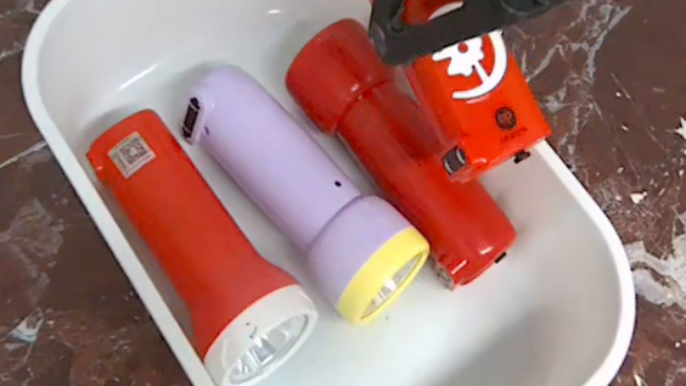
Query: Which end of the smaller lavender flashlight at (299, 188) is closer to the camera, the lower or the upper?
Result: the lower end
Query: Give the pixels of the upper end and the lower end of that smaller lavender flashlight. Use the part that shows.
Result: (199, 78) and (398, 296)
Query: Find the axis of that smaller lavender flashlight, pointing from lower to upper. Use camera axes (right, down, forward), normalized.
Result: x=-0.66, y=-0.67, z=0.34
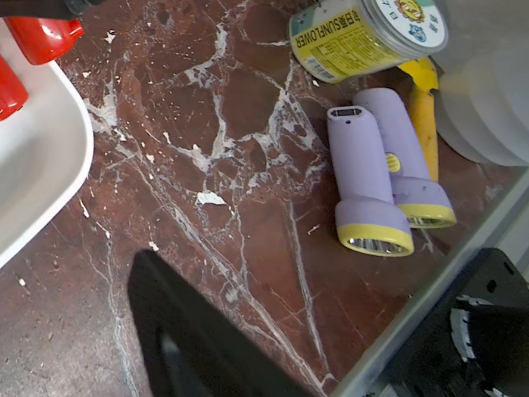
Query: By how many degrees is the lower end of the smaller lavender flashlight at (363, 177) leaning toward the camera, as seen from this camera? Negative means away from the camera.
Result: 22
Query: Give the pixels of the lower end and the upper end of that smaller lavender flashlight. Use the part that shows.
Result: (381, 256) and (347, 106)
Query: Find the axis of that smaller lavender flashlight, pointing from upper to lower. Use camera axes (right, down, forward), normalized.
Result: x=0.00, y=0.94, z=-0.33
